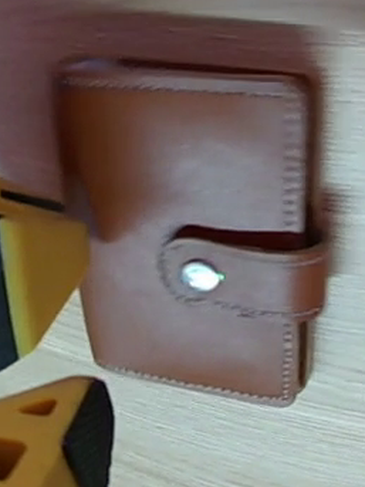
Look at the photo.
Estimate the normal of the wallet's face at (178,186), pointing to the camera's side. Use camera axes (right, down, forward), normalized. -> [-0.41, 0.44, -0.80]
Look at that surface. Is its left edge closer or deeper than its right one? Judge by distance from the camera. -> Deeper
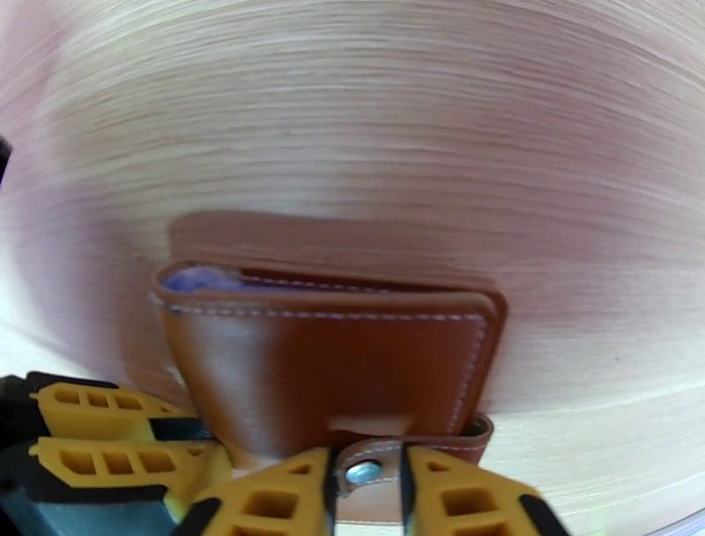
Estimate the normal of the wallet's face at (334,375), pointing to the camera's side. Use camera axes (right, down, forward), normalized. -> [-0.06, 0.42, -0.91]
